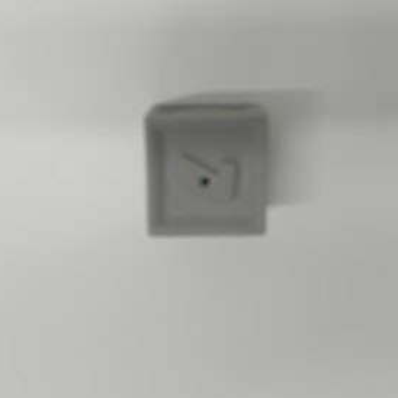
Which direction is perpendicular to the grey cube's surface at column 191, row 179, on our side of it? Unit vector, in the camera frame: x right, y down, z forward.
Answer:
x=0.00, y=0.21, z=-0.98
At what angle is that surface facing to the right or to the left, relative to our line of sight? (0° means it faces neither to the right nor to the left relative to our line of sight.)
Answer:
0 degrees
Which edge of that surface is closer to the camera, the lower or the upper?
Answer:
the upper edge
